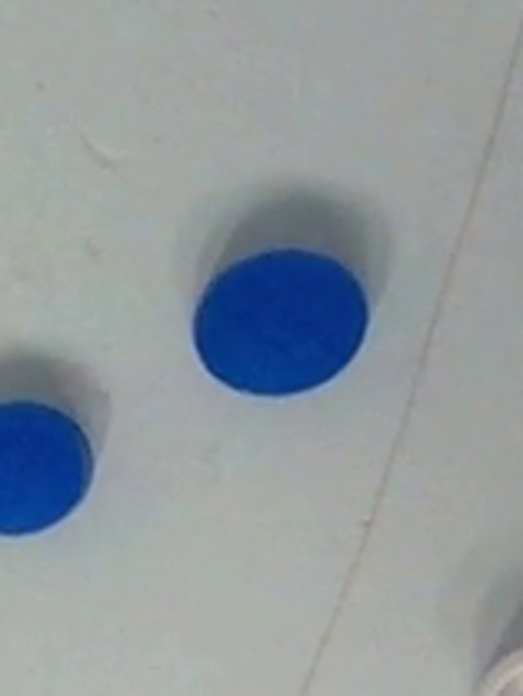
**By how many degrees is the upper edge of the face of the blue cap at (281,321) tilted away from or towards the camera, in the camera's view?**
5 degrees towards.

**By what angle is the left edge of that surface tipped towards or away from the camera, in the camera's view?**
3 degrees away.

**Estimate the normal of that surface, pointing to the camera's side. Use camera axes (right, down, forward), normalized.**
(-0.06, 0.10, -0.99)

